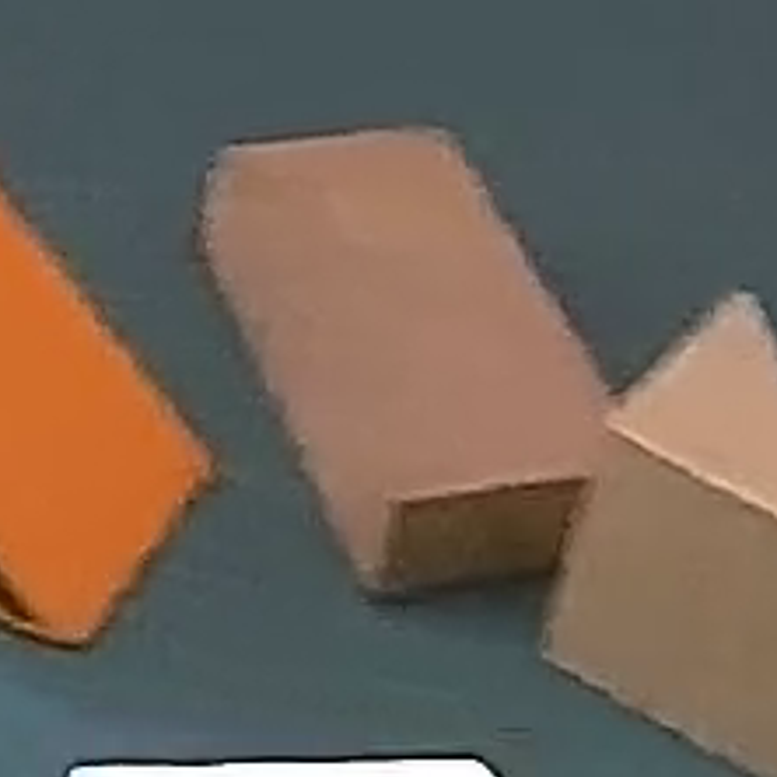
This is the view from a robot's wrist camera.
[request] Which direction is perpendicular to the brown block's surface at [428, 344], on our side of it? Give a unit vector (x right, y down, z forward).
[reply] (0.09, -0.76, -0.64)
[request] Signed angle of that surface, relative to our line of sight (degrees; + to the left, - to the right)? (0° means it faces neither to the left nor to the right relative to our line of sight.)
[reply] -9
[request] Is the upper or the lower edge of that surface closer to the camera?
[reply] the lower edge
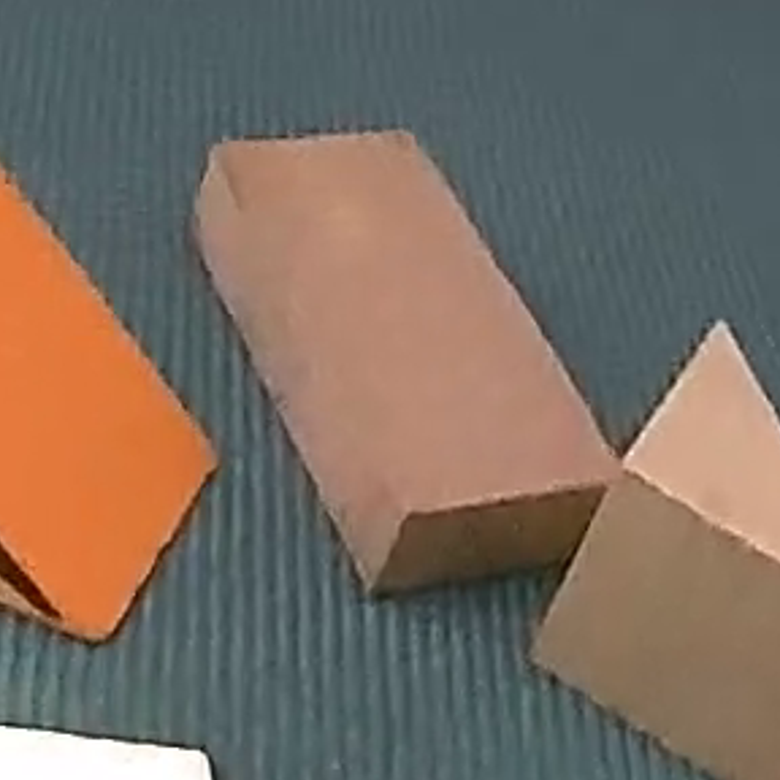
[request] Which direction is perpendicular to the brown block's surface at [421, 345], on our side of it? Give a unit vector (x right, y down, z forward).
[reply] (0.19, -0.70, -0.69)
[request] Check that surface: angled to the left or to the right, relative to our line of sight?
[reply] to the right
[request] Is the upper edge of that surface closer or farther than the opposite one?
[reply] farther
